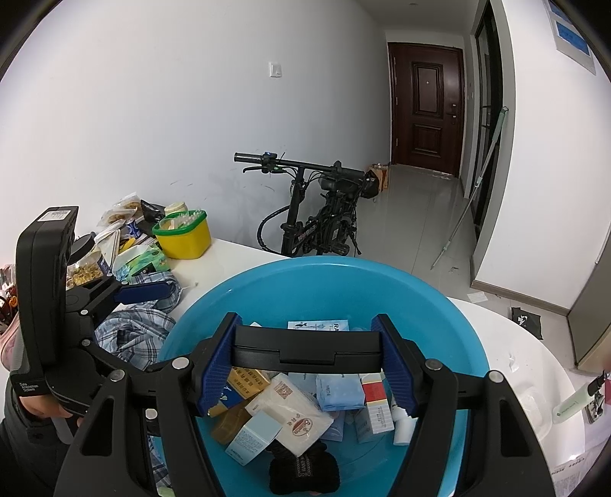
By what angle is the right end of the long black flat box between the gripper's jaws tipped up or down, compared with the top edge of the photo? Down by 3 degrees
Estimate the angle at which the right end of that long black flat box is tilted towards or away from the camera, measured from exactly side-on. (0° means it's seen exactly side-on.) Towards the camera by 3 degrees
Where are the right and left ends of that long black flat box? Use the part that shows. (383, 353) and (231, 345)
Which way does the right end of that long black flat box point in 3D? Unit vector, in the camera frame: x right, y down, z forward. x=1.00, y=0.03, z=-0.07
